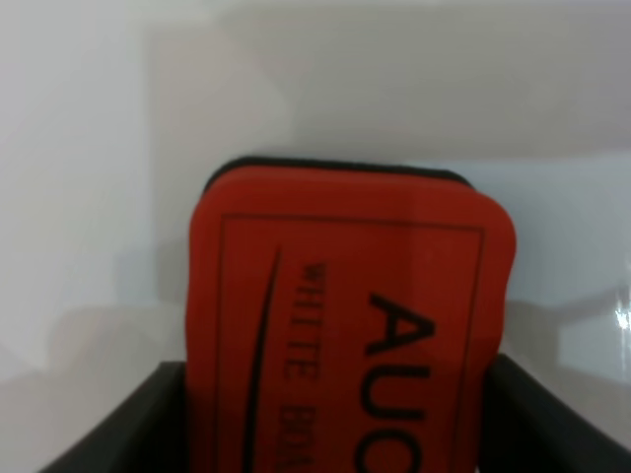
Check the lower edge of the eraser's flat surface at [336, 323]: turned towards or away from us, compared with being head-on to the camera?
Away from us
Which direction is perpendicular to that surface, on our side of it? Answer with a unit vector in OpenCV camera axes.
x=0.05, y=0.18, z=-0.98
